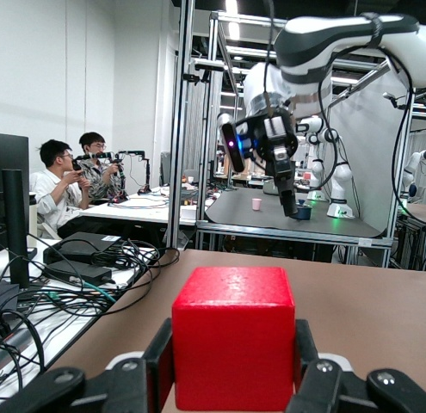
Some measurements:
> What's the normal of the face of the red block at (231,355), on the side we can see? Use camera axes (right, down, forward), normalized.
(-0.13, 0.05, -0.99)
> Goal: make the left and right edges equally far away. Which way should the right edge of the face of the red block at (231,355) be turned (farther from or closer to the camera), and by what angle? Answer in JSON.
{"turn": "farther", "degrees": 4}
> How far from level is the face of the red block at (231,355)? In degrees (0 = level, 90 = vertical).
86°.
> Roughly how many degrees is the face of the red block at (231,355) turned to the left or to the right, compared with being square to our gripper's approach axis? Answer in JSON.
{"direction": "none", "degrees": 0}
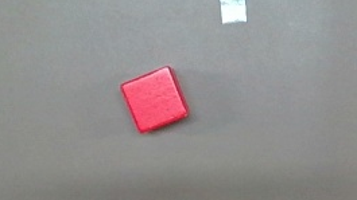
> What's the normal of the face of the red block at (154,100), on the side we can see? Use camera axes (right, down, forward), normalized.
(-0.10, 0.00, -1.00)
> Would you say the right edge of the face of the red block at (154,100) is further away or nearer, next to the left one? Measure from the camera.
Nearer.
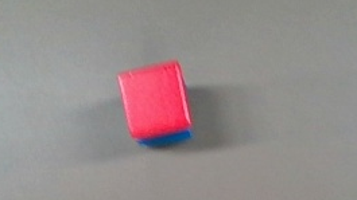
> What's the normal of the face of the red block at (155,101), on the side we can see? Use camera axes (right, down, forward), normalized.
(-0.04, -0.06, -1.00)
